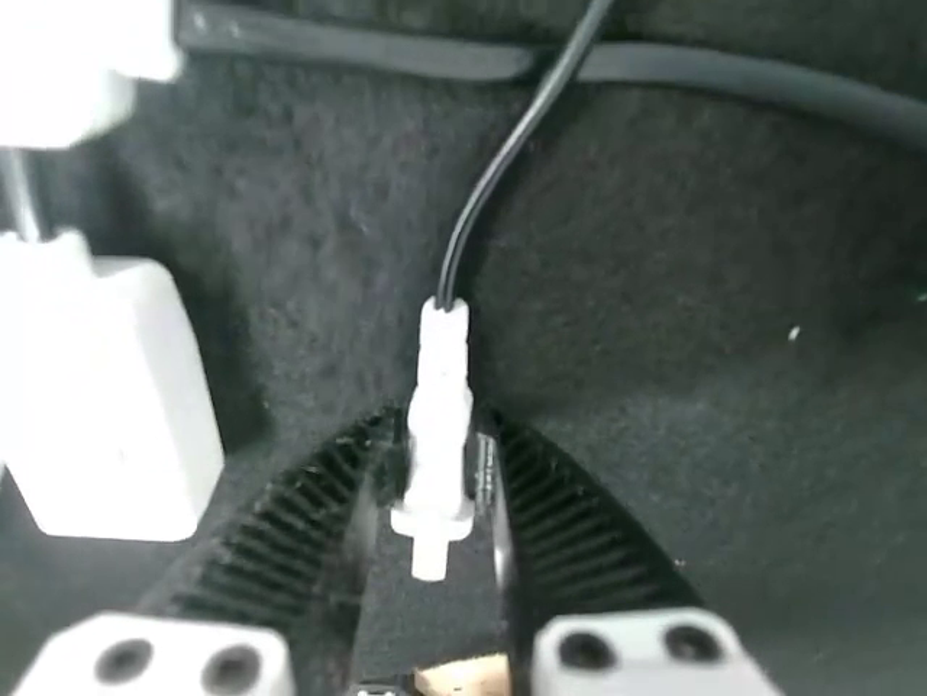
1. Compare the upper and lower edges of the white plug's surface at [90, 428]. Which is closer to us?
upper
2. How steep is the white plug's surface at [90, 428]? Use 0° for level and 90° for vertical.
6°
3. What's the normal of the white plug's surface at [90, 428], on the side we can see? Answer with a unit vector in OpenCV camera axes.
[0.05, 0.53, -0.84]
